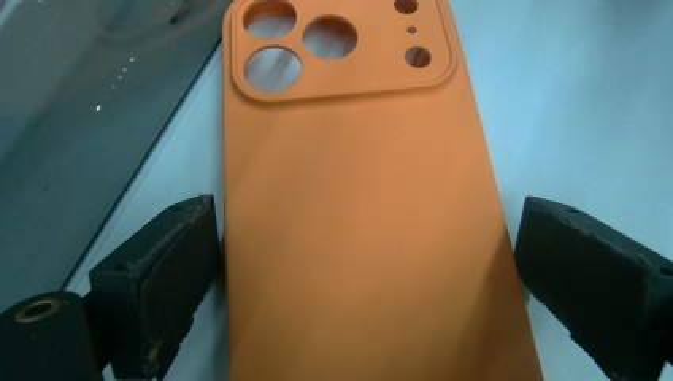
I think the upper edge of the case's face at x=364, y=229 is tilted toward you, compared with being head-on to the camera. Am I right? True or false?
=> False.
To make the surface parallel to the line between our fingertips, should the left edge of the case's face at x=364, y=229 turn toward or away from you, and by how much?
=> Turn it away from me by 1°.
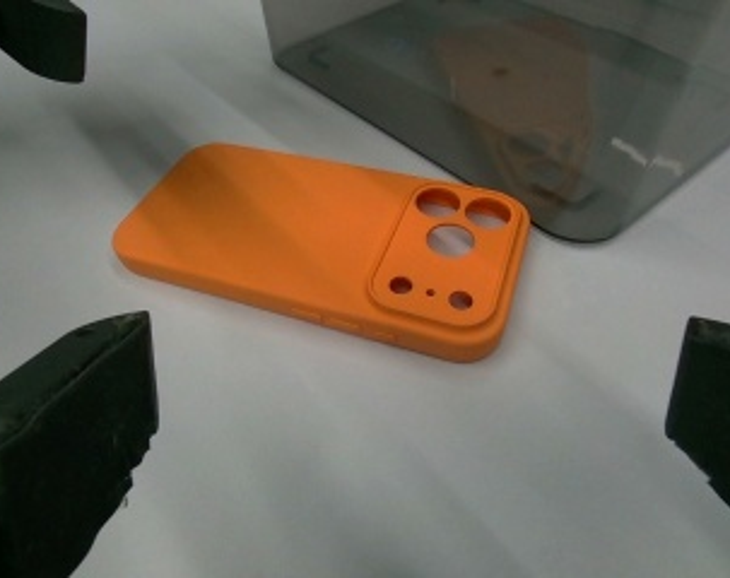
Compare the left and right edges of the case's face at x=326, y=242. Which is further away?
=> The left edge.
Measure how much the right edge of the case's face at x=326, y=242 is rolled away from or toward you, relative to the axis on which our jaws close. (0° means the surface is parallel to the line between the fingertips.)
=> Toward me by 5°.
